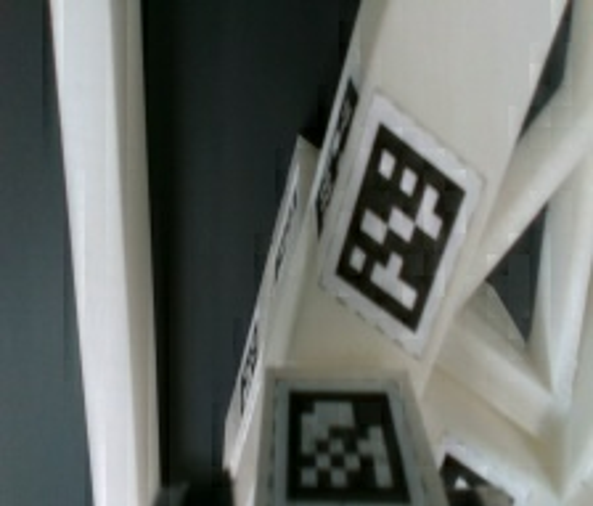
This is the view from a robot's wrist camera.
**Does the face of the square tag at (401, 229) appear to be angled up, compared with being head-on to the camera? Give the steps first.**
Normal (right, down, forward): (0.01, 0.37, -0.93)
Result: No.

